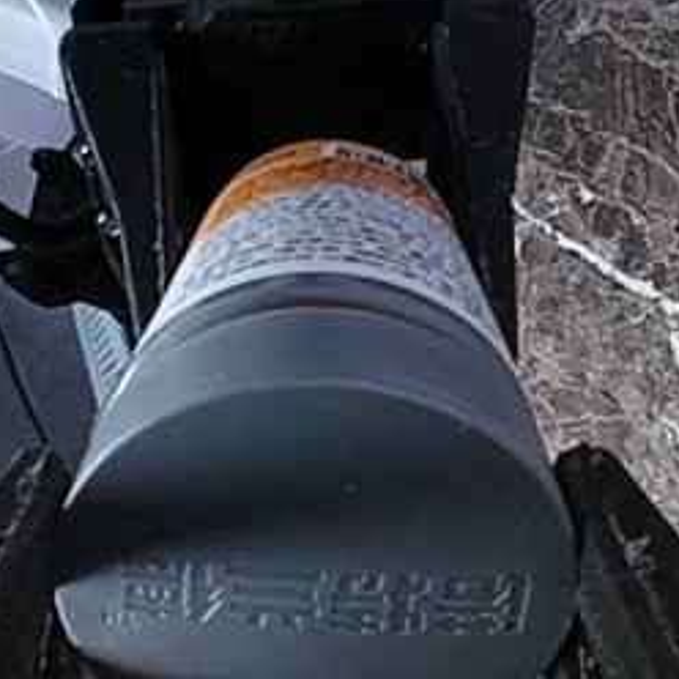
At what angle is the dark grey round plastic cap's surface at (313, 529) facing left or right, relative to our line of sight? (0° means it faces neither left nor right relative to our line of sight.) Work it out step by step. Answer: Normal (right, down, forward): (-0.01, 0.40, -0.92)
Result: 3° left
